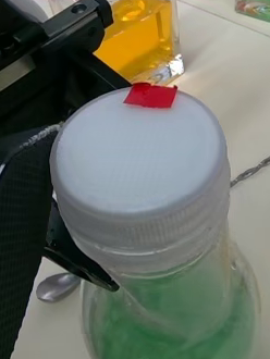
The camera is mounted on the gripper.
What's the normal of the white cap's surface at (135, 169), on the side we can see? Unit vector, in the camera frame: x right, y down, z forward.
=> (-0.15, -0.60, -0.78)
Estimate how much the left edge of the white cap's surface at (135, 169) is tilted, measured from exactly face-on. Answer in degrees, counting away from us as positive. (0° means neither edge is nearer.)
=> 11
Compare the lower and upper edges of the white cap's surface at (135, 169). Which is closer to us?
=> lower
